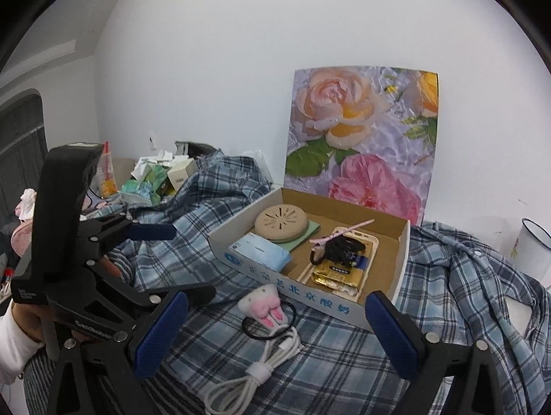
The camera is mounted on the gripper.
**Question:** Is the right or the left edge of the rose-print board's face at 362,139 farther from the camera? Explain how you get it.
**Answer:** Normal (right, down, forward): [-0.63, 0.15, -0.77]
Result: left

